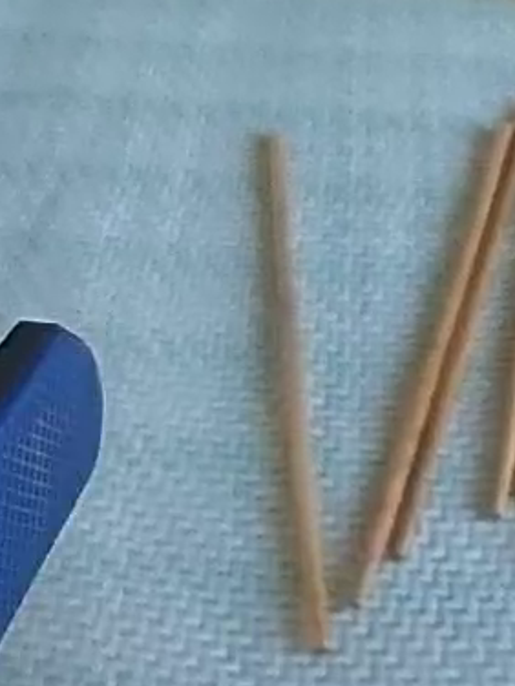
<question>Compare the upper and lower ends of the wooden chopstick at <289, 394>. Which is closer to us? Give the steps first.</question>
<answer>Ends: upper <273, 133>; lower <317, 652>
Axis, lower to upper (right, down, forward): [-0.03, -0.75, 0.66]
Result: Lower.</answer>
